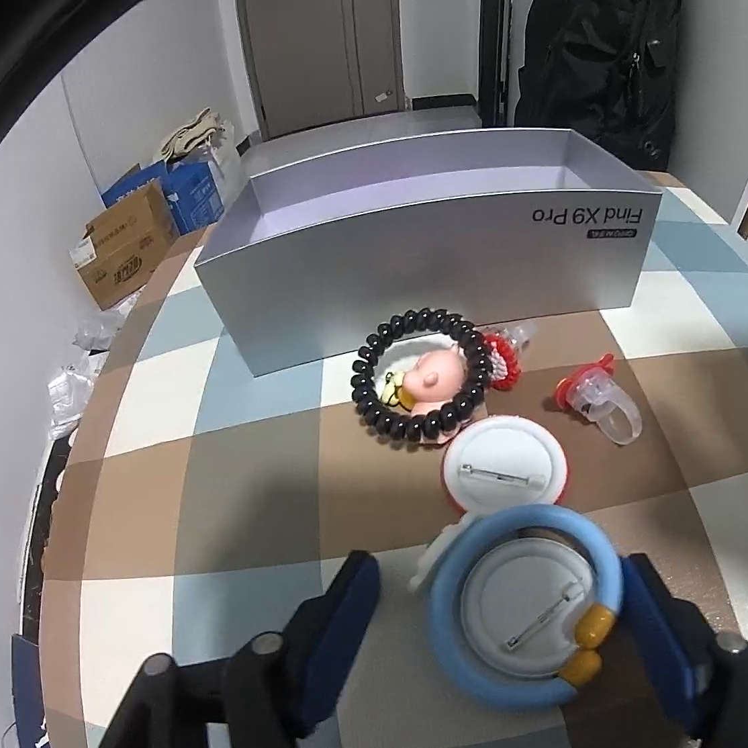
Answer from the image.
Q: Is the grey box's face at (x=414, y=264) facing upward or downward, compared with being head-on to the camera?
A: Down
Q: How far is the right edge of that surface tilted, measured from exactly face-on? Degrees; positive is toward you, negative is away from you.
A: -8
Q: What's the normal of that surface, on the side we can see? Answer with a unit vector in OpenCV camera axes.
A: x=0.07, y=0.72, z=-0.69
